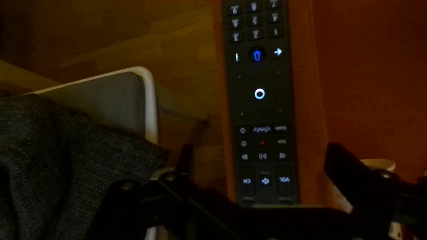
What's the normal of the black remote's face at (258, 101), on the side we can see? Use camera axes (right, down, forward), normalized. x=-0.23, y=0.01, z=-0.97
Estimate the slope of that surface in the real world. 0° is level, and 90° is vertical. 11 degrees
